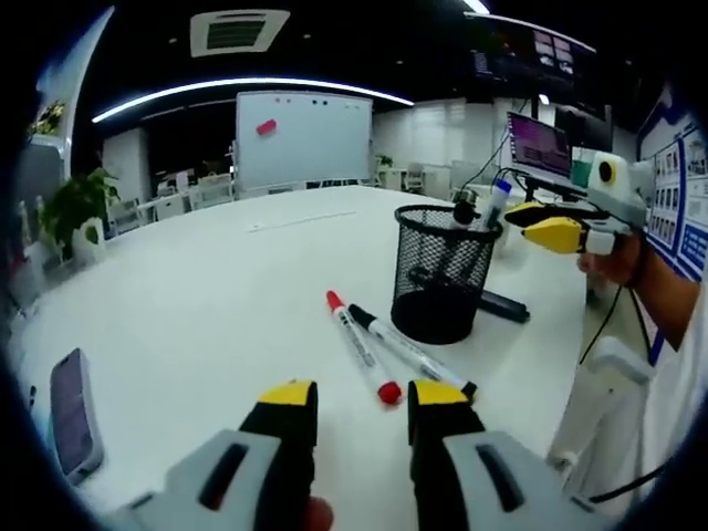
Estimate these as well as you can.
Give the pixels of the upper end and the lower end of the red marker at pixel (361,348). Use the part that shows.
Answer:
(329,290) and (395,403)
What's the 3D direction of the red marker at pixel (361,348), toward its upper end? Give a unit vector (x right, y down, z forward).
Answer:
x=-0.36, y=-0.42, z=0.83
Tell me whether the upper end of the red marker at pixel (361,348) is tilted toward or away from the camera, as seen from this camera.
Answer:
away
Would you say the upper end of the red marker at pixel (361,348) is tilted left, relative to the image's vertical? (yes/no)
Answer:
yes
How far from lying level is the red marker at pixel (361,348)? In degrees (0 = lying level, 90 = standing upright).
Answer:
2°
